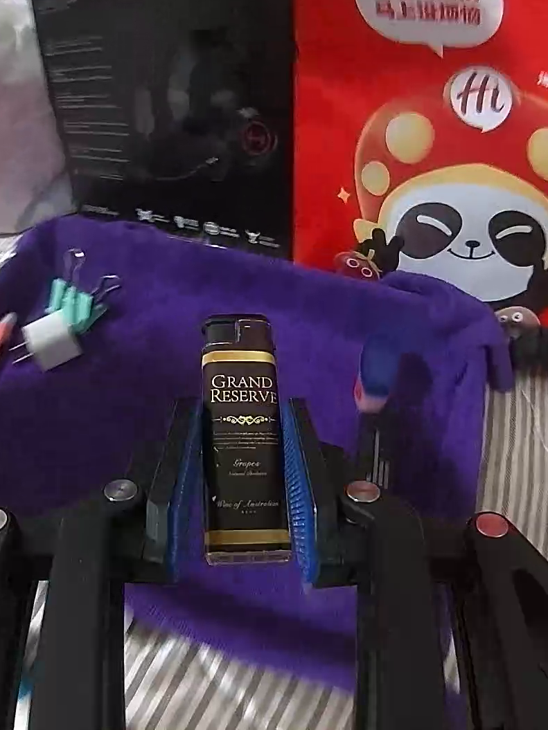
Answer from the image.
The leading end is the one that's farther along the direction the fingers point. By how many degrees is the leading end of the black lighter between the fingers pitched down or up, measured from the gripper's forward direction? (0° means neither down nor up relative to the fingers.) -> 42° up.
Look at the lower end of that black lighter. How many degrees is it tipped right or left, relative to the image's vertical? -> 3° right.
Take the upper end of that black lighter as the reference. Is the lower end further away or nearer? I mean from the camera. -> Nearer.
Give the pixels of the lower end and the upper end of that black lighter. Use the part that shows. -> (250, 563) and (237, 314)
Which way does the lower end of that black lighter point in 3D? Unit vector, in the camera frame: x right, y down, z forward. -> x=0.08, y=0.91, z=-0.41
